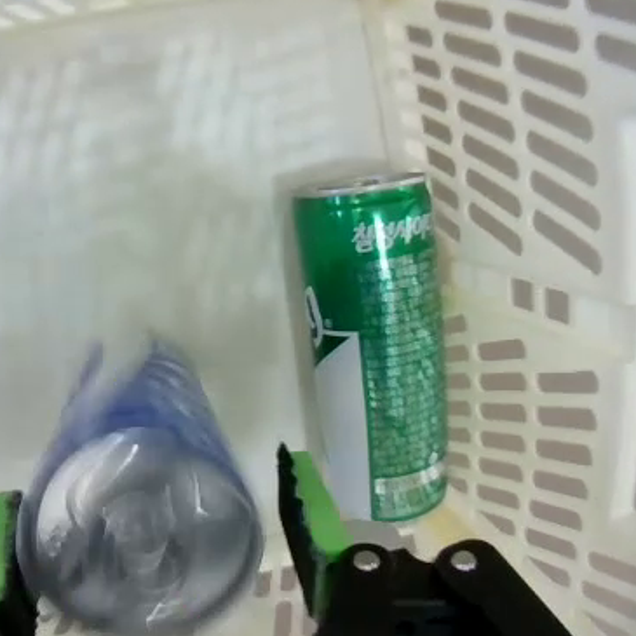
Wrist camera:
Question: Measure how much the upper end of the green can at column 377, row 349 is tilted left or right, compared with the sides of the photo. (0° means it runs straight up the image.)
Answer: 4 degrees left

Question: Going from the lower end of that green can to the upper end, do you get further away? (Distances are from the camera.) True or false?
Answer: false

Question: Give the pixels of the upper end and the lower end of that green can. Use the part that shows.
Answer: column 359, row 179 and column 382, row 521

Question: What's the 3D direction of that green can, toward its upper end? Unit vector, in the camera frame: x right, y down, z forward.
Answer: [-0.10, -0.97, -0.24]

